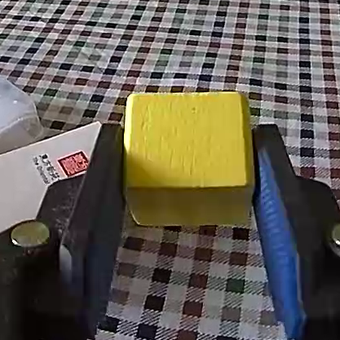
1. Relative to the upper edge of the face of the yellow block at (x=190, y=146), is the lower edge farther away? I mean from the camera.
No.
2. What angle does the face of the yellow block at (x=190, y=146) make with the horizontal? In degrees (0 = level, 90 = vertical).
20°.
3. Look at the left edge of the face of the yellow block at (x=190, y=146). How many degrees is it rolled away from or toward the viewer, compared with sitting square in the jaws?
2° away from the viewer.
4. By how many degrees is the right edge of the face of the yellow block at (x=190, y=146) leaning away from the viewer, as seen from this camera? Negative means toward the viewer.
-2
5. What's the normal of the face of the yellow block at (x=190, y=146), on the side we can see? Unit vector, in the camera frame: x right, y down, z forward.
[-0.06, -0.37, -0.93]
